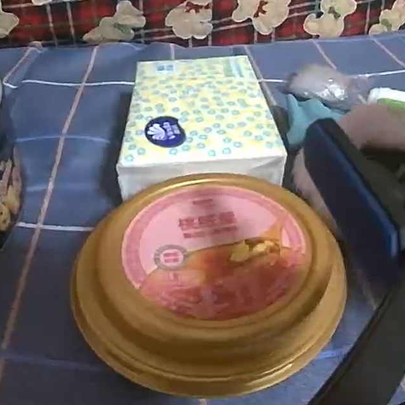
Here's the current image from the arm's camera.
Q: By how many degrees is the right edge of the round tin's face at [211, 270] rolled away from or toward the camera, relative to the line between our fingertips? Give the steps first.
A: Normal (right, down, forward): (0.04, -0.71, -0.71)
Line between the fingertips: (0.99, -0.04, 0.17)
Result: 3° toward.
